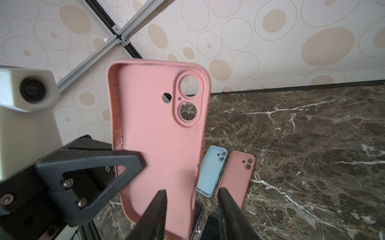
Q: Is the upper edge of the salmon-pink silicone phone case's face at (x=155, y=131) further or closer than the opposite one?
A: closer
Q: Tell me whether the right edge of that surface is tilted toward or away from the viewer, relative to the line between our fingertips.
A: toward
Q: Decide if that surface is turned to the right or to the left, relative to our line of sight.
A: left
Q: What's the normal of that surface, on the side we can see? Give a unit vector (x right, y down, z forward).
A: (-0.31, 0.27, -0.91)
